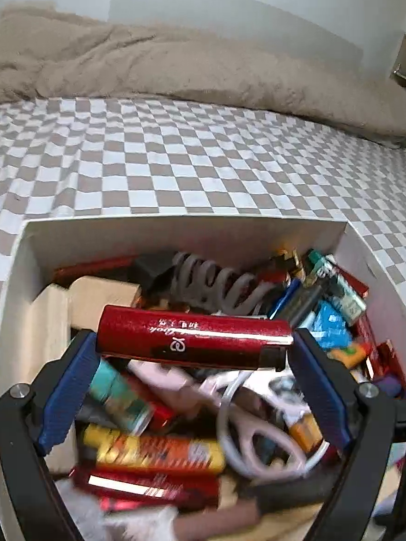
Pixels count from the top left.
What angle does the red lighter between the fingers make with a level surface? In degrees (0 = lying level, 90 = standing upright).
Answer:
10°
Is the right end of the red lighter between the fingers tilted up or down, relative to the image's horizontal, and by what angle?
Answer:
6° down
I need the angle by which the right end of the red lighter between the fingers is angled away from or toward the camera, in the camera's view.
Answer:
3° toward
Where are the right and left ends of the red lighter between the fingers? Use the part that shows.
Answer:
(291, 347) and (97, 327)
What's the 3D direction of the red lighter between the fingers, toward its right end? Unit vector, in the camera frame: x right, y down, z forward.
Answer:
x=1.00, y=0.09, z=-0.03
